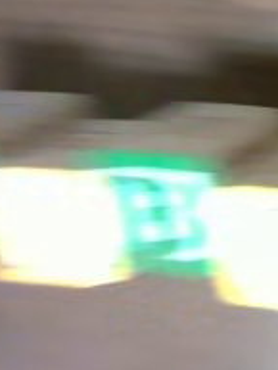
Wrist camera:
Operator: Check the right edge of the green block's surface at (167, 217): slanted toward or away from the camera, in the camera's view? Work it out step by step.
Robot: Normal (right, down, forward): (-0.64, 0.42, -0.64)
Result: toward
